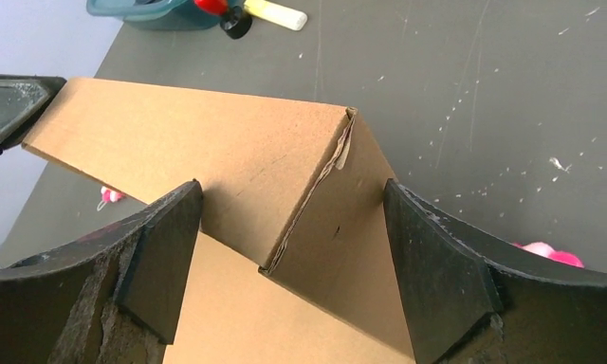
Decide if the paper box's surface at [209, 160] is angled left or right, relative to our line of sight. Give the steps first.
Normal (right, down, forward): (-0.49, -0.39, -0.78)
Result: left
